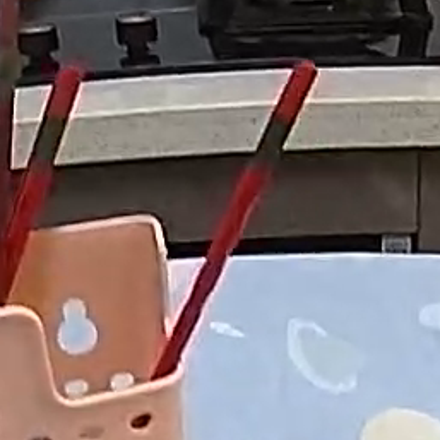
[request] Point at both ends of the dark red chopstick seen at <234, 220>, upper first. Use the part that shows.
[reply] <310, 61> and <157, 381>
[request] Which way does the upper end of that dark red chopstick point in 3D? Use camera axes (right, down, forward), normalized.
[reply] (0.42, -0.89, -0.16)
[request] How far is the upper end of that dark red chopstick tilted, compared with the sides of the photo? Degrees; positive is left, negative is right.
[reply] -26
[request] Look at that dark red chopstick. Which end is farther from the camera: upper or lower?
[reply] Lower
